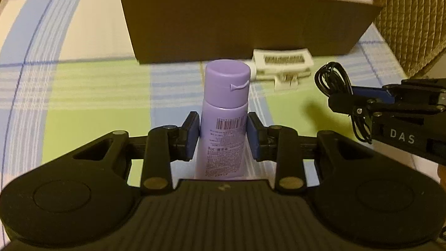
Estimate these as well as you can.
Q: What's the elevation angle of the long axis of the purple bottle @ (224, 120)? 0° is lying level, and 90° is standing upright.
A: 43°
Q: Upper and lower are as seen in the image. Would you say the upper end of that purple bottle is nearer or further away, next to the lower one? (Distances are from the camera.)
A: Nearer
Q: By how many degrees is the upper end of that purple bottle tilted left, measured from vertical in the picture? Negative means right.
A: -6
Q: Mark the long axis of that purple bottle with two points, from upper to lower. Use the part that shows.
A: (230, 59) and (218, 181)
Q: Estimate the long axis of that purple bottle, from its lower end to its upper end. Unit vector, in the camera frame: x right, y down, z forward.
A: x=0.09, y=-0.92, z=-0.39
